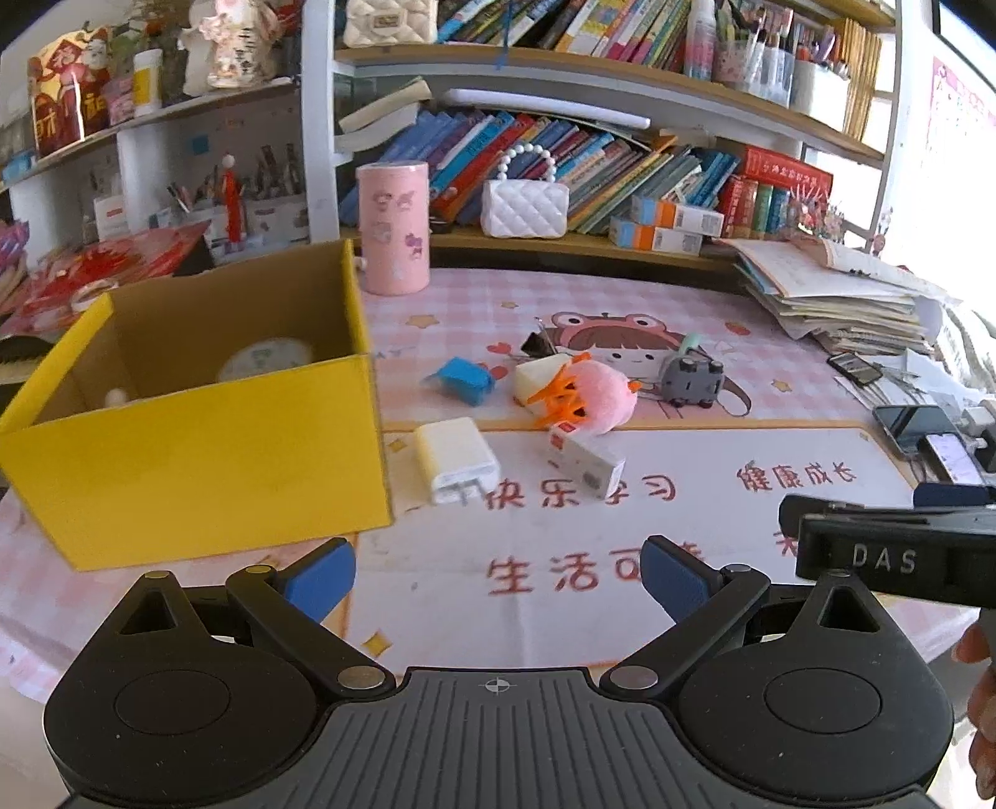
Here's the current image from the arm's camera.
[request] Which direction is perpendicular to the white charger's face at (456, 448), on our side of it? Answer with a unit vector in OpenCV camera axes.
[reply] x=0.07, y=-0.80, z=-0.59
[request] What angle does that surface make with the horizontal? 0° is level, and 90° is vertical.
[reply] 1 degree.
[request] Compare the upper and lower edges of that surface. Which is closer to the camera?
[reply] Lower.
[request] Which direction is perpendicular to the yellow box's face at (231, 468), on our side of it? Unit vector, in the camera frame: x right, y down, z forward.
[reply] x=0.36, y=0.58, z=-0.73
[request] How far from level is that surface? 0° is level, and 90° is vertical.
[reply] 89 degrees.
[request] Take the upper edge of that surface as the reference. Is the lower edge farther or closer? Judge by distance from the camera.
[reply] Farther.
